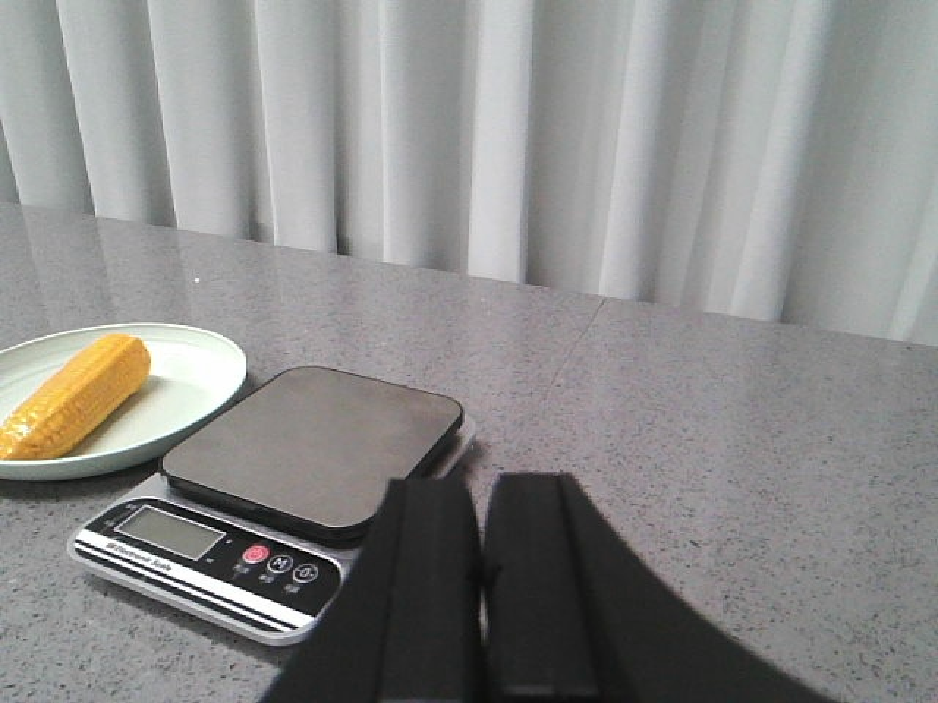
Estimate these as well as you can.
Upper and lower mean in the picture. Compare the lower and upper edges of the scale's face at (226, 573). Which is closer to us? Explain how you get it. Normal (right, down, forward): (-0.03, -0.85, -0.52)
Result: the lower edge
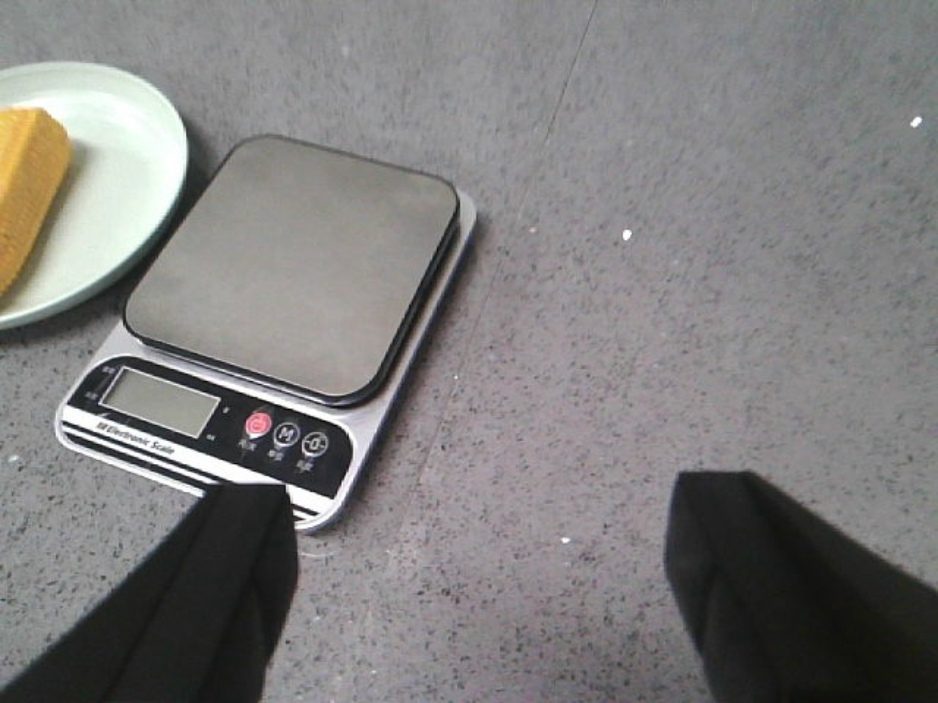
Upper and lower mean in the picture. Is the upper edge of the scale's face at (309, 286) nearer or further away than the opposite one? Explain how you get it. Normal (right, down, forward): (-0.03, -0.48, -0.88)
Result: further away
